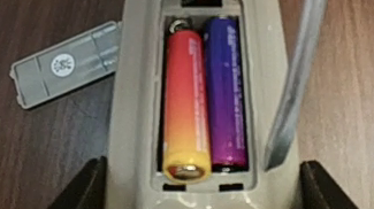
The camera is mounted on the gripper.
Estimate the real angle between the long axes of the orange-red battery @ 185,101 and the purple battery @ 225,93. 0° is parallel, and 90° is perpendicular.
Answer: 6 deg
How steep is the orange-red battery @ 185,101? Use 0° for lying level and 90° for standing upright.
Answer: 16 deg
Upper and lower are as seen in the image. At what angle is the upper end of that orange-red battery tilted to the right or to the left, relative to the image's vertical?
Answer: 1 deg left
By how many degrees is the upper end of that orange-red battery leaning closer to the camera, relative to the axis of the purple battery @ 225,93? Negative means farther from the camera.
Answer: -6
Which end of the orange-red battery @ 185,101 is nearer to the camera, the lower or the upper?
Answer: lower
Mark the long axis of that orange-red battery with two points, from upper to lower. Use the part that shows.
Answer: 184,20 and 187,183
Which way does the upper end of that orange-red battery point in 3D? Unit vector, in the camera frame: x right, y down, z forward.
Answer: x=-0.01, y=-0.86, z=0.51
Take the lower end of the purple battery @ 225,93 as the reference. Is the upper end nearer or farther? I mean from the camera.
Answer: farther
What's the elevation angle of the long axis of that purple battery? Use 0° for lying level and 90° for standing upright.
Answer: 10 deg
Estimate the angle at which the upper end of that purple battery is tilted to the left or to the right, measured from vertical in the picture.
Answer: 3 deg left
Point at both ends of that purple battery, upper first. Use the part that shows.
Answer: 221,17 and 228,170
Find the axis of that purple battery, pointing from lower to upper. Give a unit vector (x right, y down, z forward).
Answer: x=0.01, y=-0.91, z=0.41
